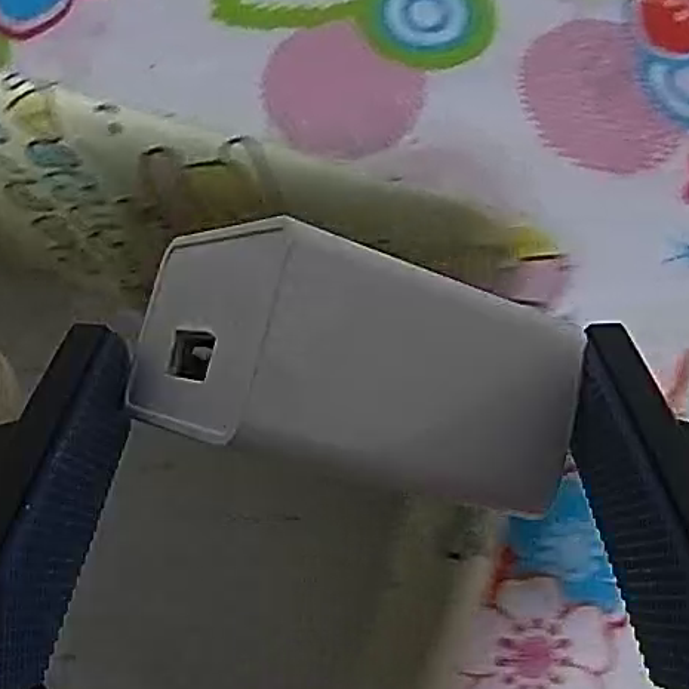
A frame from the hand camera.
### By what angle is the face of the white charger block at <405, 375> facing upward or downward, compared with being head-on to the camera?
Down by 6°

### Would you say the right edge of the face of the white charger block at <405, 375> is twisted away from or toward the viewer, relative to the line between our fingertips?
Away

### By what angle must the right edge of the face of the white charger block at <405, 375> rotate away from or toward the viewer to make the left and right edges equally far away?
Turn it toward the viewer by 32°

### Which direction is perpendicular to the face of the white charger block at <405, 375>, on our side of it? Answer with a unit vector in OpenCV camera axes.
x=0.47, y=0.06, z=-0.88

